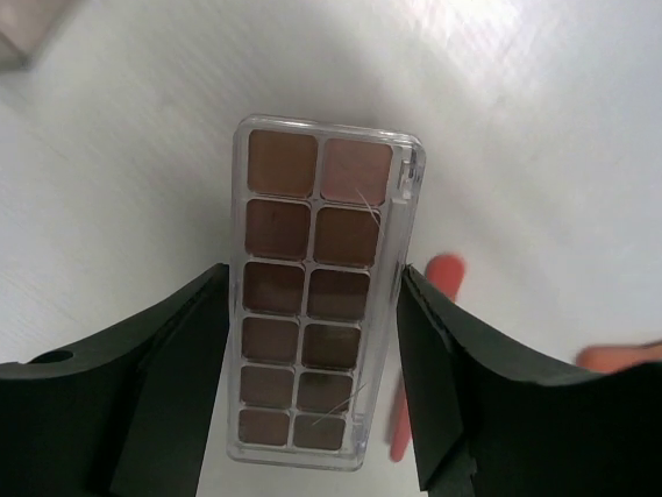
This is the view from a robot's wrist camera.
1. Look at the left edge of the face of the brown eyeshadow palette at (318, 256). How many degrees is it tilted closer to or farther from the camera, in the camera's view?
farther from the camera by 3°
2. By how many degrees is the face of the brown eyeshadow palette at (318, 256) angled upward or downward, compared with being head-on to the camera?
downward by 23°
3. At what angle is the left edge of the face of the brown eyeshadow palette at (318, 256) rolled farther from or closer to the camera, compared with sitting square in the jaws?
farther from the camera by 1°
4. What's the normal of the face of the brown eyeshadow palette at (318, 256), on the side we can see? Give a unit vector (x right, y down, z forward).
[-0.03, 0.38, -0.92]
